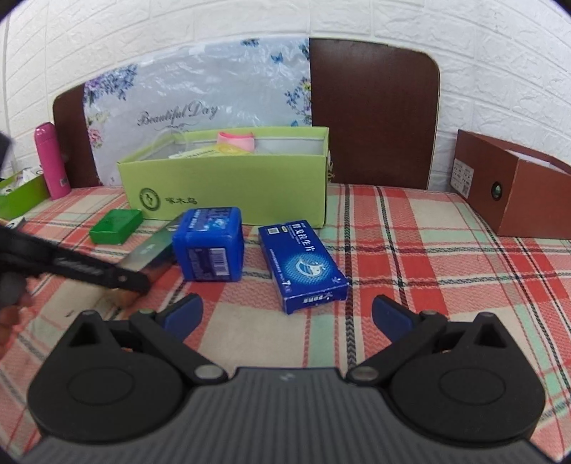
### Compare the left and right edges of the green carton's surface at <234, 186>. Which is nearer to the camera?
the right edge

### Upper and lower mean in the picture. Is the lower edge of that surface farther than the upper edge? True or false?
true

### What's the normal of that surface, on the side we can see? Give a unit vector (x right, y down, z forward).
(-0.16, 0.57, -0.81)

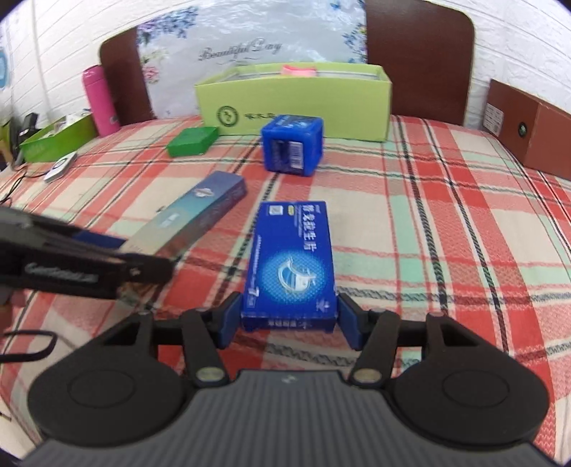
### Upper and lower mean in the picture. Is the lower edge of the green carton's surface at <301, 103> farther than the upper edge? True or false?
true

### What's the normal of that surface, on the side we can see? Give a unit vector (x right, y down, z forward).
(-0.24, 0.70, -0.67)

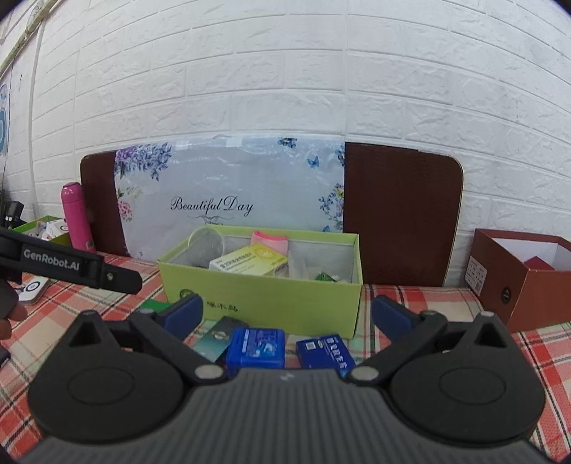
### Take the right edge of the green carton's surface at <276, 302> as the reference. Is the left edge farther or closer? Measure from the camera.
farther

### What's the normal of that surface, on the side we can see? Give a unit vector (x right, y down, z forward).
(-0.21, 0.38, -0.90)

